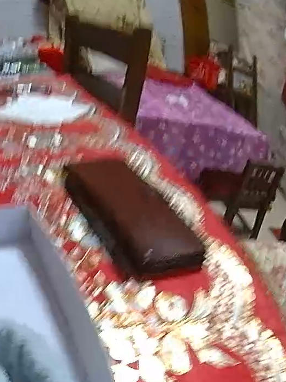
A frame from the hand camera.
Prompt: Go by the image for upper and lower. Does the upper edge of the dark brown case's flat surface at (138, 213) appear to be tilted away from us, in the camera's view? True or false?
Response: True.

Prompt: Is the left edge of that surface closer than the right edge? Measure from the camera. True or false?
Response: True.

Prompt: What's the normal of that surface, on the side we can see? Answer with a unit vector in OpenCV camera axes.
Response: [0.19, -0.85, -0.48]

